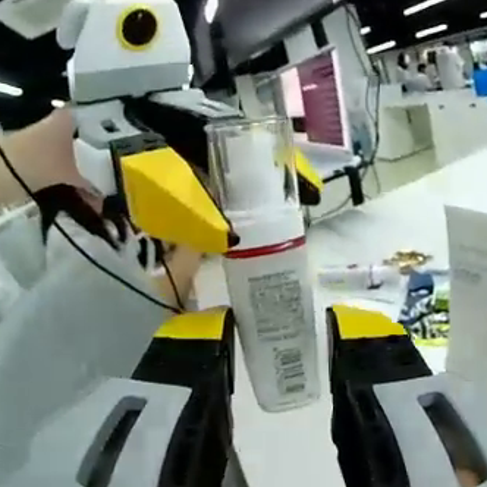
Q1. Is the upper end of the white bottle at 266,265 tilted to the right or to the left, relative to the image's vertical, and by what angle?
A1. 8° left

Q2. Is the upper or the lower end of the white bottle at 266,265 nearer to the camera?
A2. upper

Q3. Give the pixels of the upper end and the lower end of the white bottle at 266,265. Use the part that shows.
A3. 249,119 and 288,409

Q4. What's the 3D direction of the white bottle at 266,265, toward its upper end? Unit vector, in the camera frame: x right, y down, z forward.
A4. (-0.13, -0.95, -0.28)

